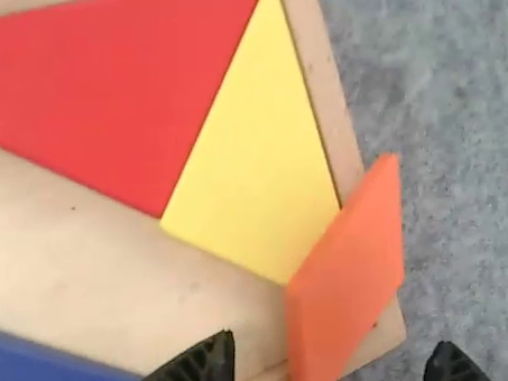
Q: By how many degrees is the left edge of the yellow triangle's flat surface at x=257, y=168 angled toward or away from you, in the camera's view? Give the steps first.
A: Normal (right, down, forward): [0.42, 0.02, -0.91]
Result: 25 degrees toward
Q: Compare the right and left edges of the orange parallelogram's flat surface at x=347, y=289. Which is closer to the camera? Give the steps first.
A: Normal (right, down, forward): [0.54, 0.05, -0.84]
Result: left
